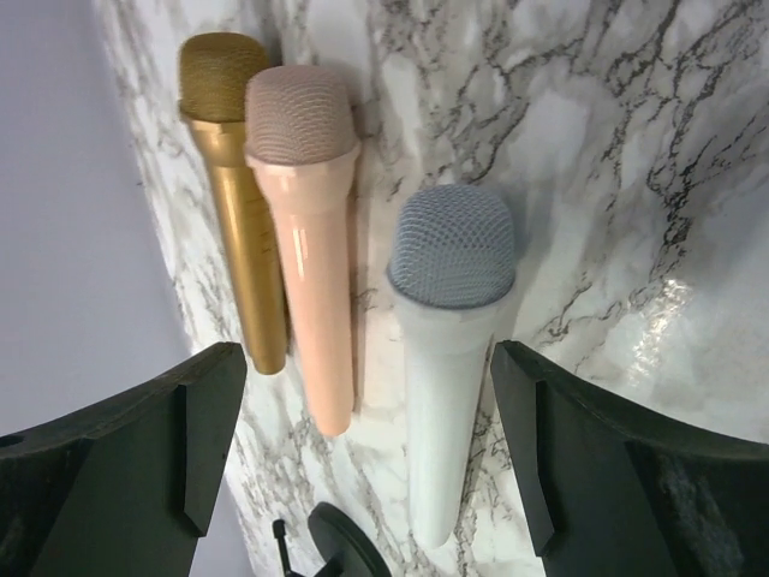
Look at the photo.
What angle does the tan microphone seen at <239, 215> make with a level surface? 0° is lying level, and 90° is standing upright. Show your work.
Ends: lower <278, 372>; upper <197, 34>
Axis, upper to lower (right, down, forward): x=-0.03, y=0.69, z=0.73
Up: x=-0.68, y=0.41, z=-0.60
Result: 8°

